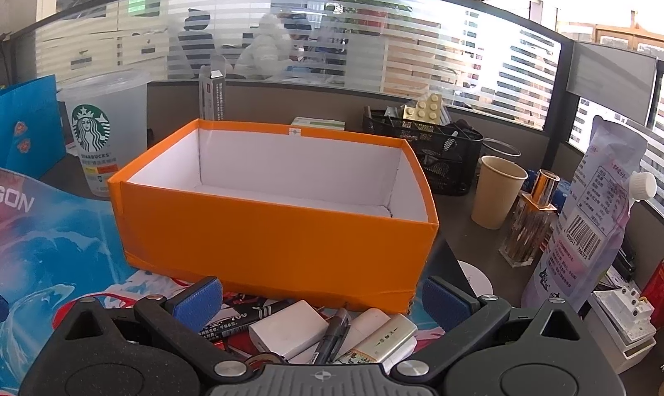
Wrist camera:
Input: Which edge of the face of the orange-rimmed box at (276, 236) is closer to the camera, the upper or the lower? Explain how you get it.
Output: Normal (right, down, forward): [-0.05, 0.46, -0.89]
Result: The upper edge
